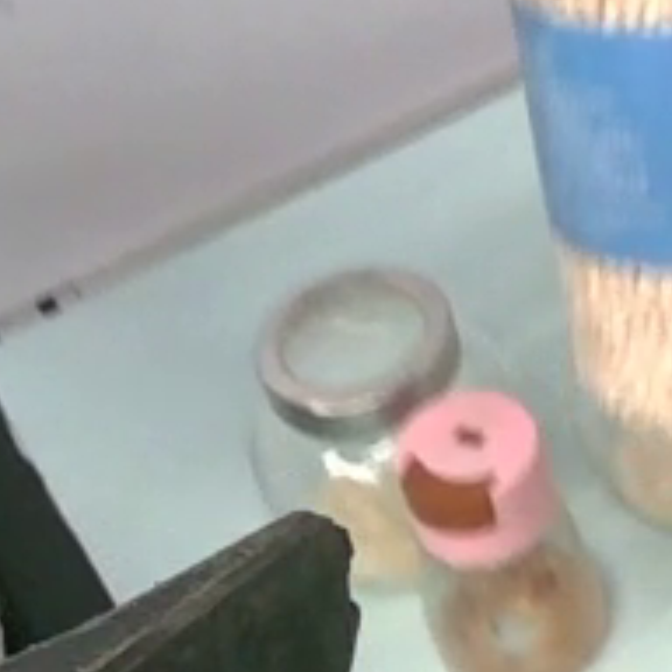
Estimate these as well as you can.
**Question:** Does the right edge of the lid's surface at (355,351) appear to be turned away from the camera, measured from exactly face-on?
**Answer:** no

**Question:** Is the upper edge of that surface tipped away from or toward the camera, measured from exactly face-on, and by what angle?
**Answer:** 44 deg away

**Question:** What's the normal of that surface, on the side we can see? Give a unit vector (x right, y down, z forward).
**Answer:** [-0.27, -0.68, -0.68]

